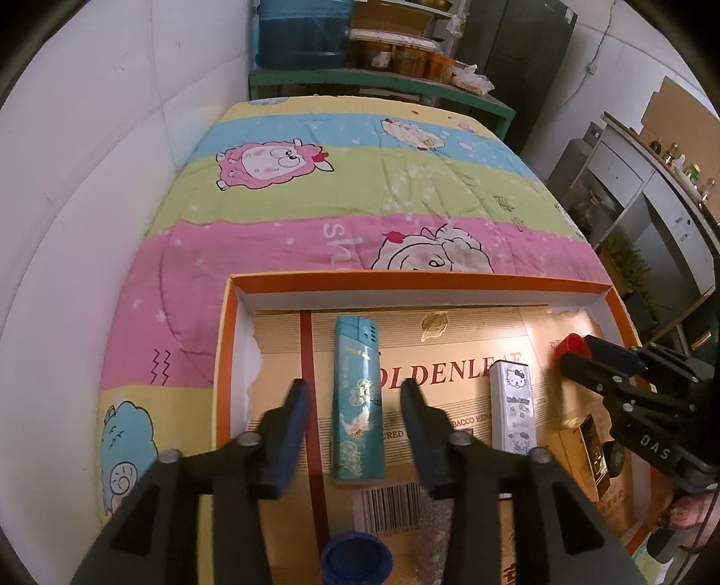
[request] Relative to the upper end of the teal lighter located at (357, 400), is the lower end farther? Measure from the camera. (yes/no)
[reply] No
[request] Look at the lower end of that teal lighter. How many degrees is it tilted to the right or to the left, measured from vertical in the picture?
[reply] 0°
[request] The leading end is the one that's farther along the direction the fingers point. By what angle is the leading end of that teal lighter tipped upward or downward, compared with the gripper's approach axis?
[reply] Upward by 41°
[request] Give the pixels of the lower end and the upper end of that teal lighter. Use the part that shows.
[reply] (356, 483) and (358, 315)
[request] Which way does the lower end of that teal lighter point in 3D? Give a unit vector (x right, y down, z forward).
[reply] (0.00, 0.78, -0.62)
